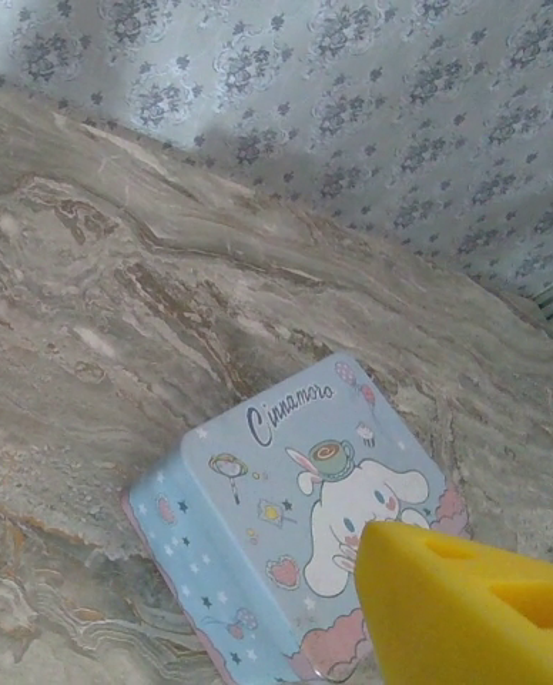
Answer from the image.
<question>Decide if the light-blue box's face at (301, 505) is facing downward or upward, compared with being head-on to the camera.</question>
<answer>Up.</answer>
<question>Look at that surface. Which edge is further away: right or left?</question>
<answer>Right.</answer>
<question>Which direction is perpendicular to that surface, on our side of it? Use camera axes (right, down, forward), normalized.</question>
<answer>x=0.62, y=-0.51, z=-0.59</answer>
